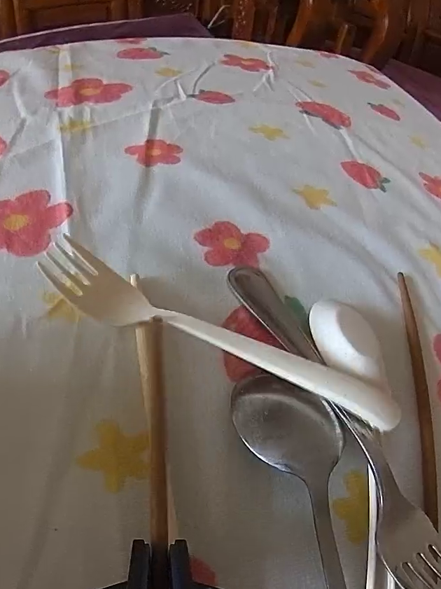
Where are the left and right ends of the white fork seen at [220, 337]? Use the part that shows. [34, 271] and [399, 419]
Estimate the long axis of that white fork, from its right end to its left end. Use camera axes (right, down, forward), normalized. [-0.89, -0.32, 0.31]
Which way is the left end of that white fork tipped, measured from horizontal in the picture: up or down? up
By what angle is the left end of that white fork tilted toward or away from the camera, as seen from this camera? away by 20 deg
